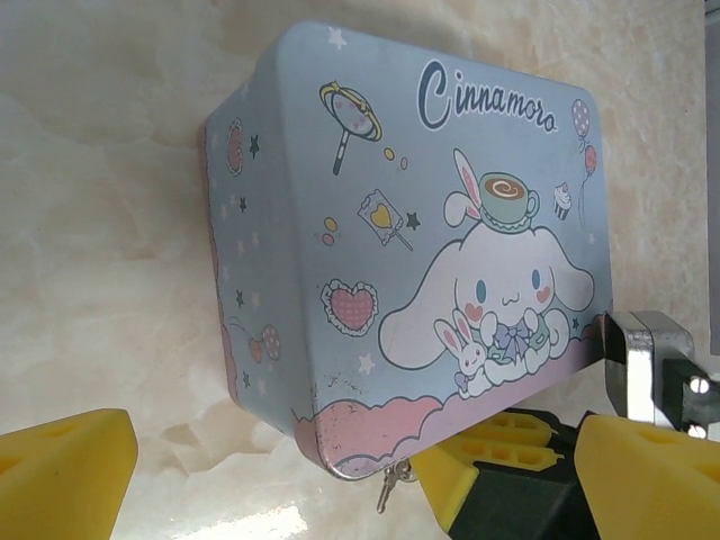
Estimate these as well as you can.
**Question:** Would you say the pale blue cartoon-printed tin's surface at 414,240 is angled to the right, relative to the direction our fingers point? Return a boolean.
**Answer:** True

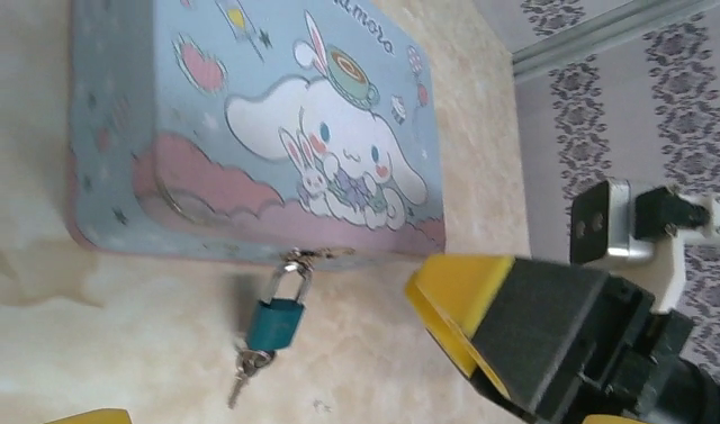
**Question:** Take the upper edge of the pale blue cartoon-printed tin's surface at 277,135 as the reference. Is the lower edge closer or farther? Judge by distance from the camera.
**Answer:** Closer

